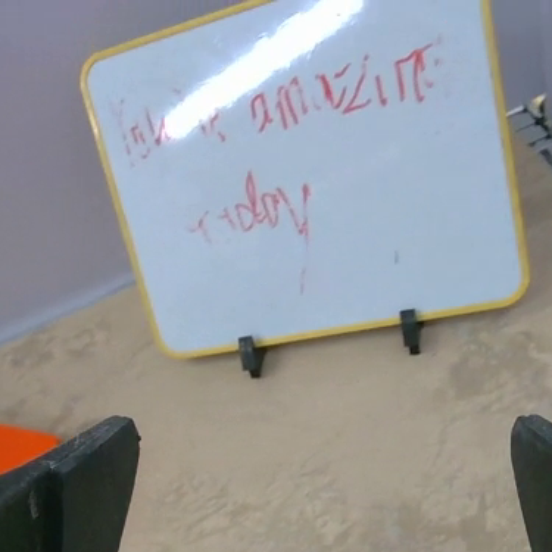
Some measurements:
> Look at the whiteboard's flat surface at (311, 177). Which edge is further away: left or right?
The left edge.
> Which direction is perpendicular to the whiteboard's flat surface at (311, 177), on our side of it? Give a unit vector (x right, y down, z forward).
(-0.33, 0.18, -0.93)
